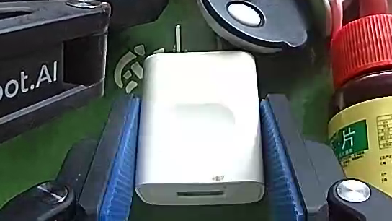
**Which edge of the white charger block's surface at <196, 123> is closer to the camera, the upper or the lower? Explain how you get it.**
Normal (right, down, forward): x=-0.03, y=-0.43, z=-0.90
Result: Lower

